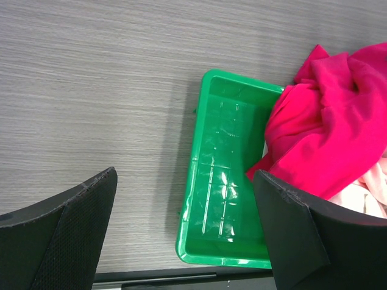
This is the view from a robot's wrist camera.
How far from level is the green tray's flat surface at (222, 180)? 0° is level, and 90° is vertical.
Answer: 0 degrees.
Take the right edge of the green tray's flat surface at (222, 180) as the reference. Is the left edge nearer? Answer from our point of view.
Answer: Yes.
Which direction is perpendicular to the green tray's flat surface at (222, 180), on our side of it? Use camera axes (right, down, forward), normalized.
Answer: [0.23, -0.09, -0.97]
